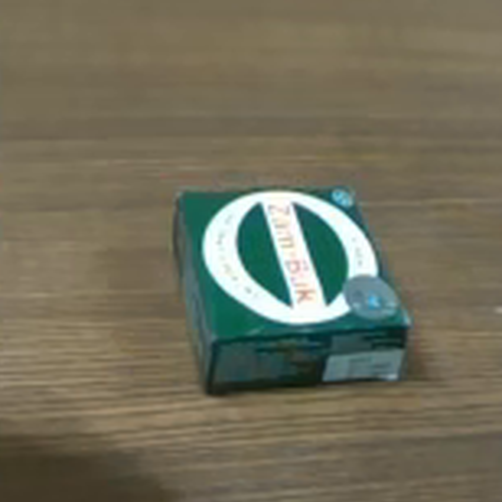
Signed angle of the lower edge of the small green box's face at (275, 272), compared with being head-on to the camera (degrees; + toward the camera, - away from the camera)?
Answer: 44
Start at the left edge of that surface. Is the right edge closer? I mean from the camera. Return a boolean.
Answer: false
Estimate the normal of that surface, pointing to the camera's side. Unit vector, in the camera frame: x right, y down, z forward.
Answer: (0.09, -0.70, -0.71)
